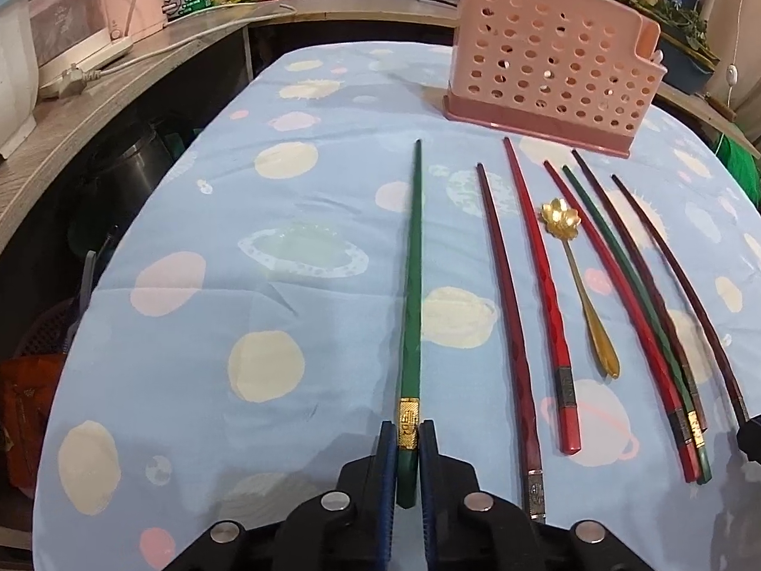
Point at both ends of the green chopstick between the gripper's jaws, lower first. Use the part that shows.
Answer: [405, 507] and [418, 140]
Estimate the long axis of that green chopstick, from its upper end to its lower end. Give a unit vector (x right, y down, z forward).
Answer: x=-0.08, y=0.76, z=-0.64
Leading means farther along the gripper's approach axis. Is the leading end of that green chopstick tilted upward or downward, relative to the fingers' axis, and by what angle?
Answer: upward by 42 deg
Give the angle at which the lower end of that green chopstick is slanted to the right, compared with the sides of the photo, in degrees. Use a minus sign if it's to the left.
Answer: -2
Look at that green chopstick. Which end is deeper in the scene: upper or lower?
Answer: the upper end
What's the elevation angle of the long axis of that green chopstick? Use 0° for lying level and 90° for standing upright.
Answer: 3 deg
